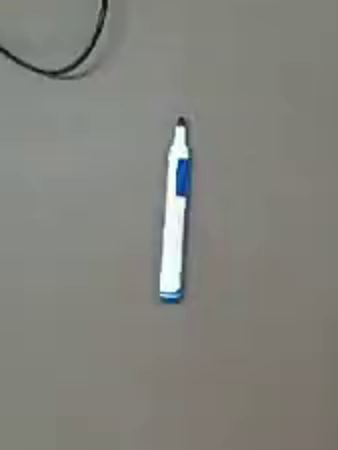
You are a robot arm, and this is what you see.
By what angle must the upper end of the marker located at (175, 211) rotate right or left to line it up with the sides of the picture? turn it left by 4 deg
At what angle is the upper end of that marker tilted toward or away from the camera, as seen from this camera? away from the camera by 1 deg
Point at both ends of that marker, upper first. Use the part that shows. (181, 118) and (170, 303)
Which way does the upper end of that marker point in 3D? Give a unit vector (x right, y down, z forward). [0.07, -1.00, 0.00]
